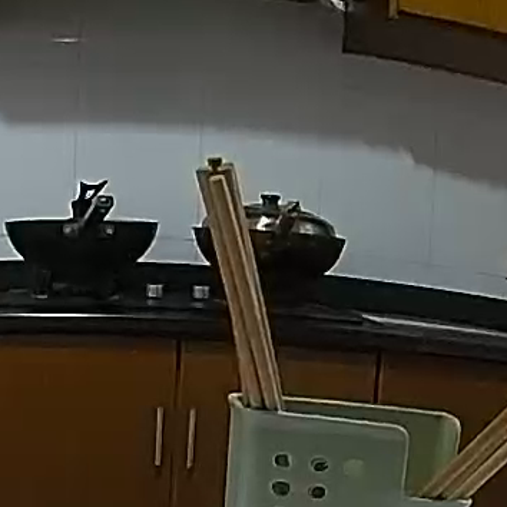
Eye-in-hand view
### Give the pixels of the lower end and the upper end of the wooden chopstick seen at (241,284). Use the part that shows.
(268,411) and (211,158)

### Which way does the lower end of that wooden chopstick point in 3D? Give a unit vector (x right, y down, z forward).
x=0.19, y=0.94, z=0.27

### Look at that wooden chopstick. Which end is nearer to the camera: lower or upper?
The upper end.

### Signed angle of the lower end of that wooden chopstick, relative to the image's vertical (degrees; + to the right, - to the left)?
13

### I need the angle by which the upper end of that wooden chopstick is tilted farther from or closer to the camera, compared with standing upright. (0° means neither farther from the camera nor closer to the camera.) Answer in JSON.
{"direction": "closer", "degrees": 18}

